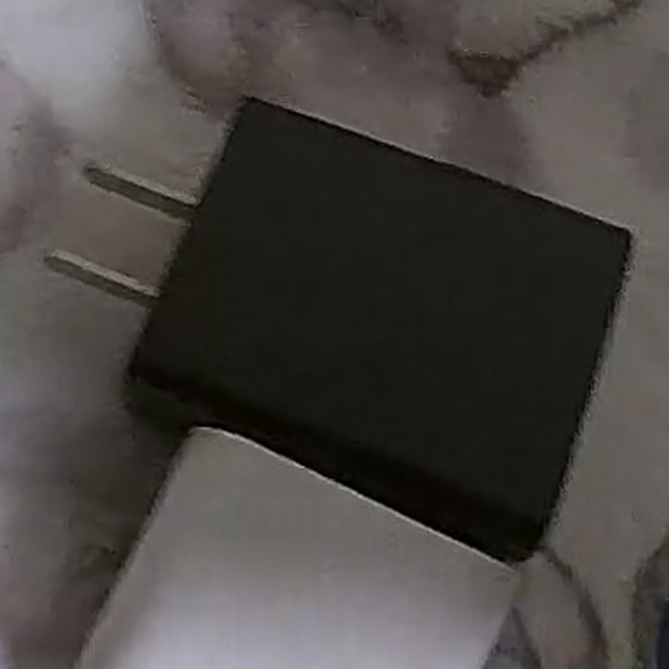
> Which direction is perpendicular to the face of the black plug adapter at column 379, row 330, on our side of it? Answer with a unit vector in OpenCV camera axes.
x=0.12, y=-0.23, z=-0.97
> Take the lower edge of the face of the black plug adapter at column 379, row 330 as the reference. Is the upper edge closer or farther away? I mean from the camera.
Farther away
